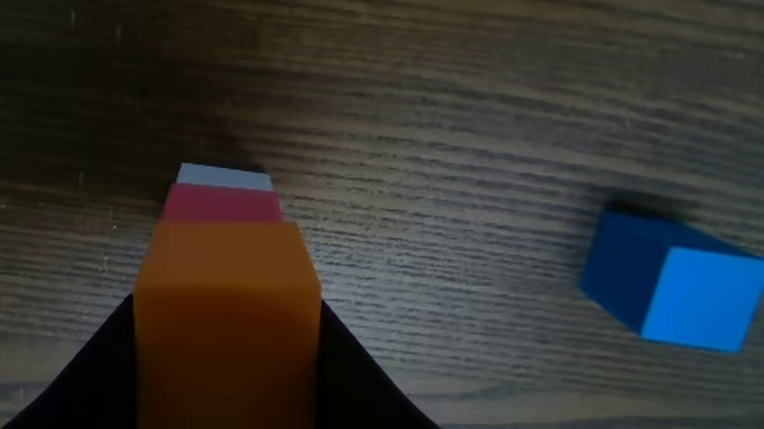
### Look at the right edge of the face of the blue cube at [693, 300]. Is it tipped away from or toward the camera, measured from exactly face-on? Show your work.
Normal (right, down, forward): [0.23, 0.31, -0.92]
Result: away

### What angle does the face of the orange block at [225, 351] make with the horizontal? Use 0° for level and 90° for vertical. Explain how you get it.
Normal (right, down, forward): [0.32, 0.23, -0.92]
Up: [0.27, 0.33, -0.91]
Result: 6°

